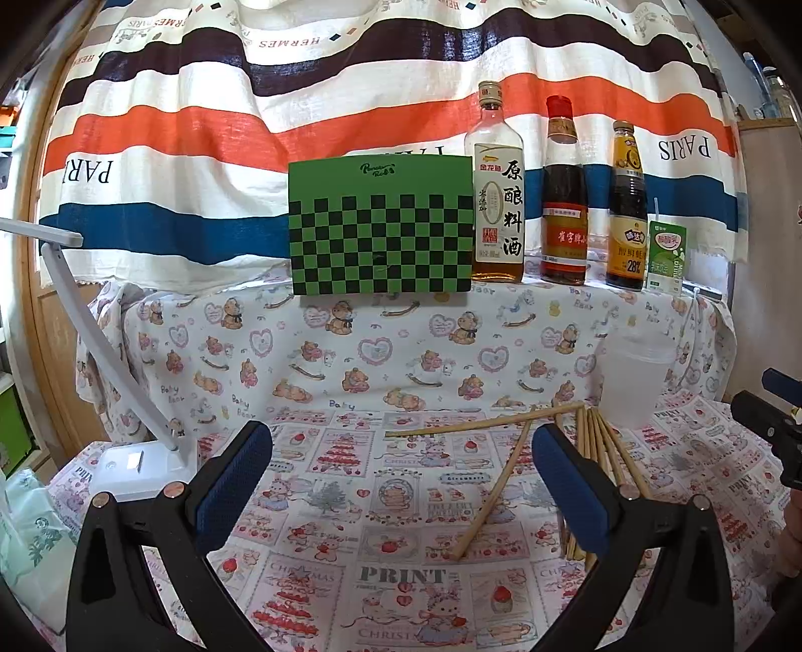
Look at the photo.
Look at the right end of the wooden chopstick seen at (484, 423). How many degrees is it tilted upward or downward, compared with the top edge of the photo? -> 9° up
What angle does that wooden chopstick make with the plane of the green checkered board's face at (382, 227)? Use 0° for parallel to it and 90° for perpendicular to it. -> 4°
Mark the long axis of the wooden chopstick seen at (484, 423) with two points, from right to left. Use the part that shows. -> (582, 404) and (384, 435)
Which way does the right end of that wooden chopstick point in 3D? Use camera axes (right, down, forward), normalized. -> x=0.99, y=-0.08, z=0.07
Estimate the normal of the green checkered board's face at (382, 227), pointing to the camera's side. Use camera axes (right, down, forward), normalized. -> x=0.02, y=0.33, z=-0.95
